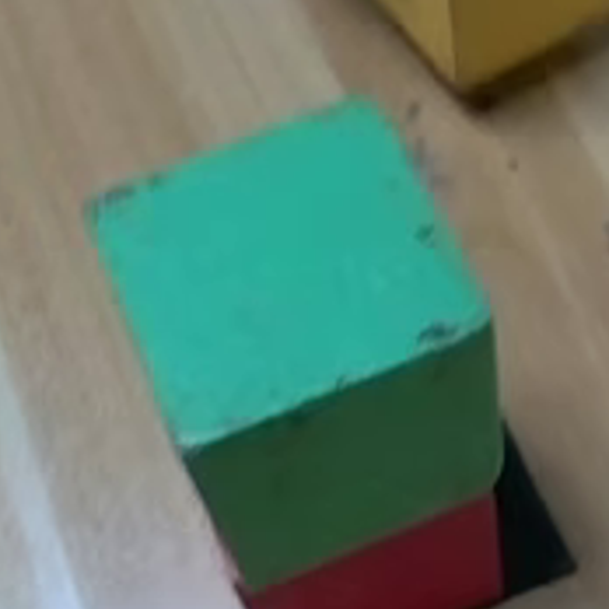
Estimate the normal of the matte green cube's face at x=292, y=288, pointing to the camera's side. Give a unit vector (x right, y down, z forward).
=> [-0.18, -0.60, -0.78]
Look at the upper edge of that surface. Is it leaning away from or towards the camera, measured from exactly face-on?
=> Away from the camera.
